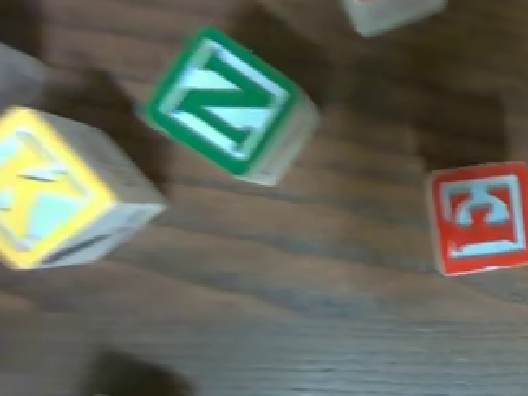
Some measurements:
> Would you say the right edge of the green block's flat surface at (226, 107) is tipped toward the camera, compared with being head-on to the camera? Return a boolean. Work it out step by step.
Normal (right, down, forward): x=-0.24, y=-0.04, z=-0.97
Result: True
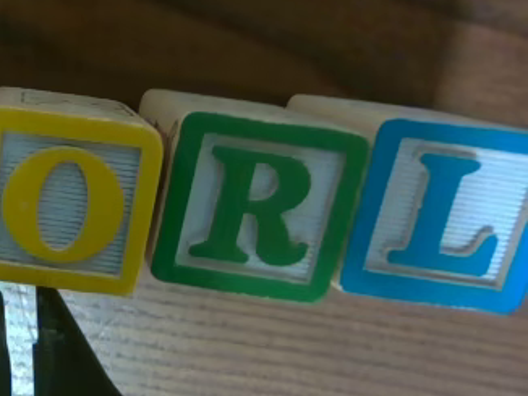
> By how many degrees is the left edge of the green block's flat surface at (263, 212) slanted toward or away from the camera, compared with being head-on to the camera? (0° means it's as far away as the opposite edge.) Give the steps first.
Normal (right, down, forward): x=0.38, y=0.27, z=-0.88
Result: 23 deg toward the camera
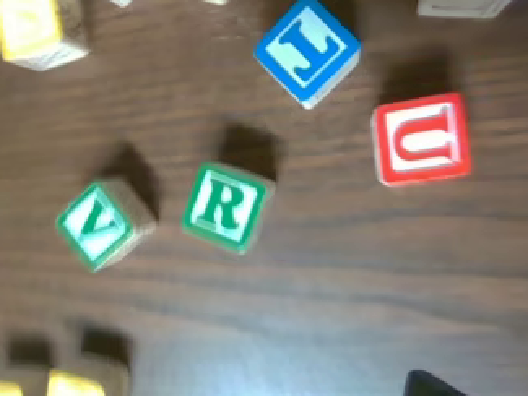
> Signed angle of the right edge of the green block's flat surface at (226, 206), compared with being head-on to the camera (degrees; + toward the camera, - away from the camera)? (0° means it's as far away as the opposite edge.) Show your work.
Normal (right, down, forward): x=-0.14, y=0.06, z=-0.99
Result: 12
